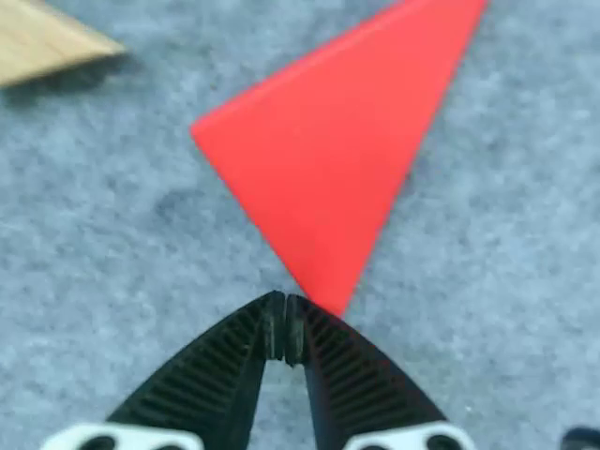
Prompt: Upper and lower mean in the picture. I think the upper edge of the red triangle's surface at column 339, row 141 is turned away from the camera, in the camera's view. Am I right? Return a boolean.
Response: False

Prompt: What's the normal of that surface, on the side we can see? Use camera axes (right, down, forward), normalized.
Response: x=0.01, y=0.49, z=-0.87

